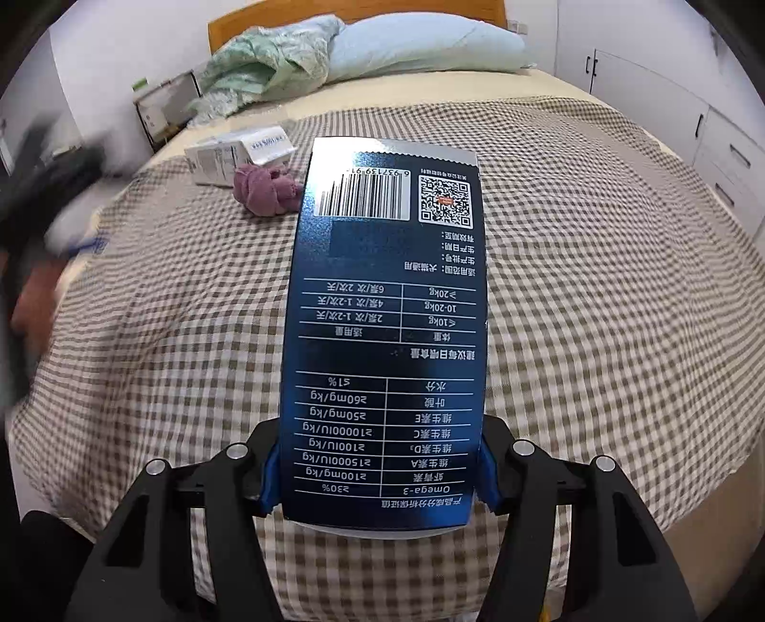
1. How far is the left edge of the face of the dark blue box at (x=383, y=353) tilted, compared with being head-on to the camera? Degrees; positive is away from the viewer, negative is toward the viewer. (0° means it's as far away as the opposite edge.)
-4
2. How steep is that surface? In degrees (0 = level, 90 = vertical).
29 degrees
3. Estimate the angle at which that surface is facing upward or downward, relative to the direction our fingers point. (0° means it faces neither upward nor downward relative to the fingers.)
Upward by 22 degrees
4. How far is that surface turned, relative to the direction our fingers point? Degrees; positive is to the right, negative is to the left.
3
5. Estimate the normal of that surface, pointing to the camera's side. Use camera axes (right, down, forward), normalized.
x=0.06, y=-0.16, z=-0.99
